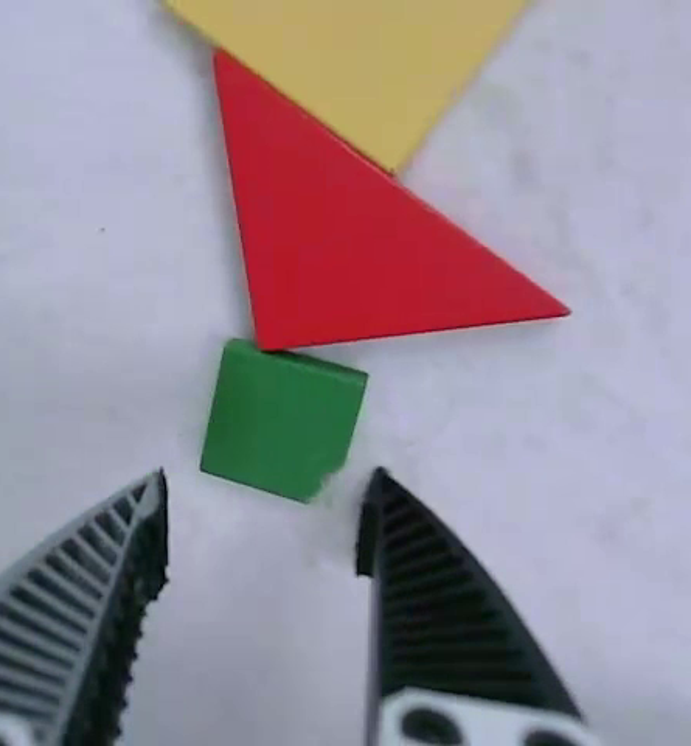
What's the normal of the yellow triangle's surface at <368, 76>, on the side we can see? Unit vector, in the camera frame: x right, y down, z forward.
[-0.02, 0.31, -0.95]
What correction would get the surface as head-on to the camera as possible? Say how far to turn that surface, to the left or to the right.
0°
